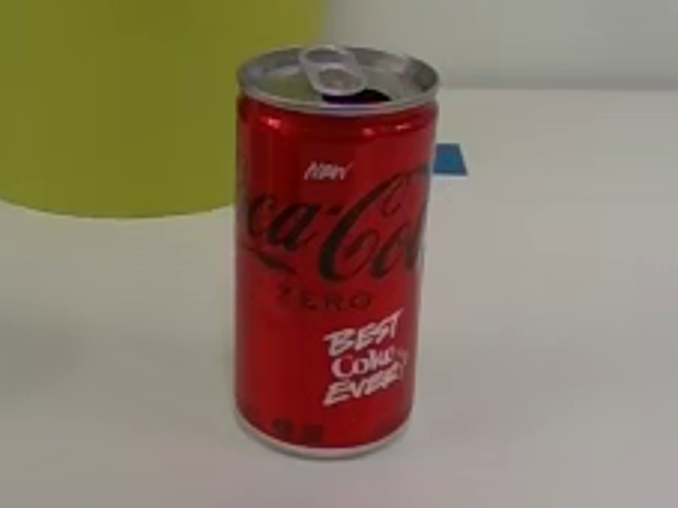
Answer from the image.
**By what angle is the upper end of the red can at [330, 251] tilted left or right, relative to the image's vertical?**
2 degrees right

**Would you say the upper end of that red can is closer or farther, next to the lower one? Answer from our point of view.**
closer

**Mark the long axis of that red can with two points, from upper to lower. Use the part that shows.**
[337, 46] and [322, 455]

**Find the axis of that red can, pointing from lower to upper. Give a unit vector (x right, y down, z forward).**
x=0.04, y=-0.89, z=-0.45

